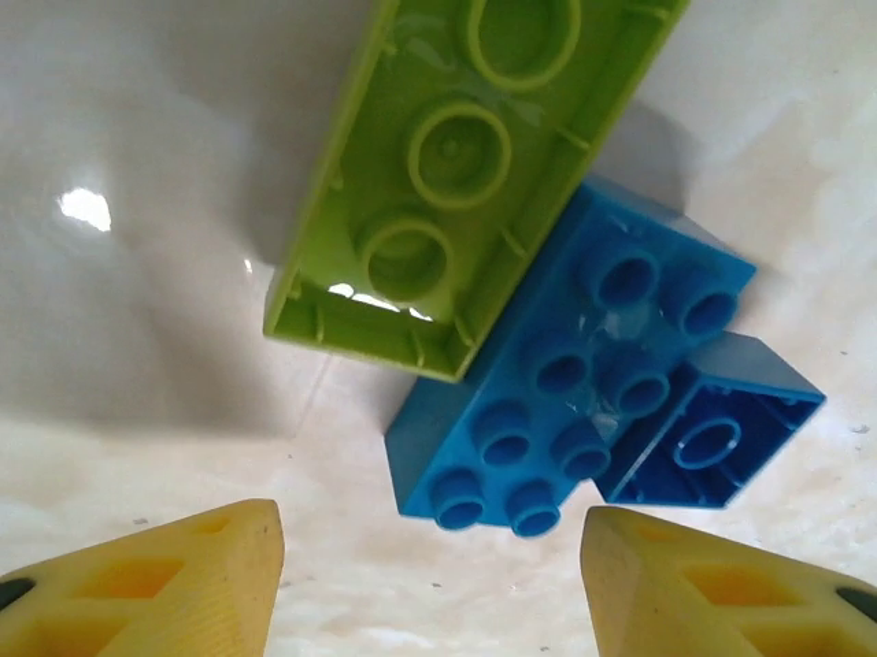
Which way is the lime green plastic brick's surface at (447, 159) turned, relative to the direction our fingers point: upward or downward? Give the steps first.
Normal (right, down, forward): x=0.18, y=0.57, z=-0.80
Fingers: x=-0.01, y=-0.43, z=0.90
Result: Down.
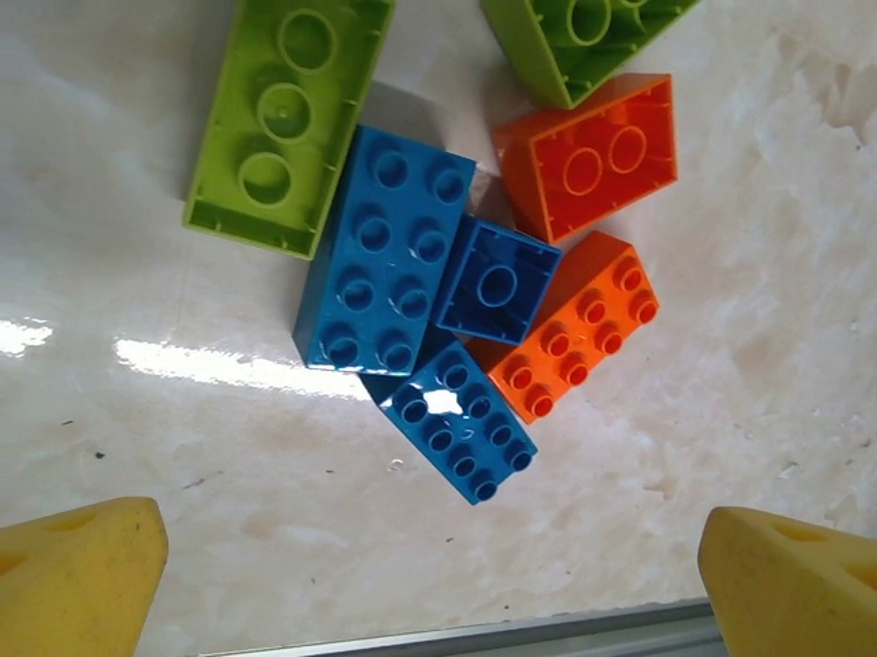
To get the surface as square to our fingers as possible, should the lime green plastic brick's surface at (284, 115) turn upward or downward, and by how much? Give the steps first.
Normal (right, down, forward): x=0.43, y=0.42, z=-0.80
Fingers: x=-0.01, y=-0.43, z=0.90
Result: Turn it up by 2 degrees.
